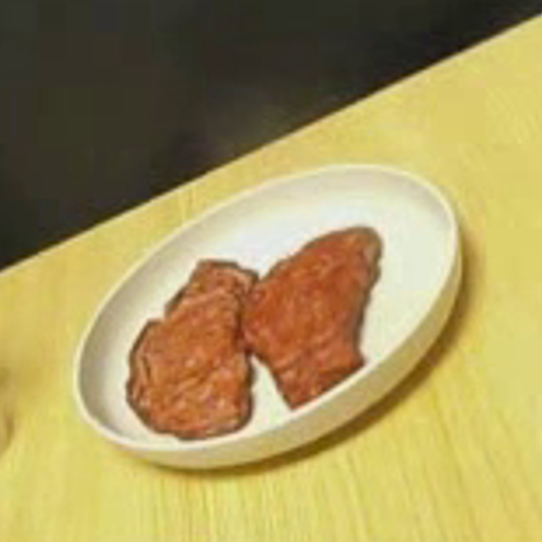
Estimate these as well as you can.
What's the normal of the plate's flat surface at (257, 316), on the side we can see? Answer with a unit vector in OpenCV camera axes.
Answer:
[-0.46, -0.71, -0.53]
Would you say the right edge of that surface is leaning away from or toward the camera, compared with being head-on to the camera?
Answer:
toward
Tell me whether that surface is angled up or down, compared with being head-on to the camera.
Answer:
up
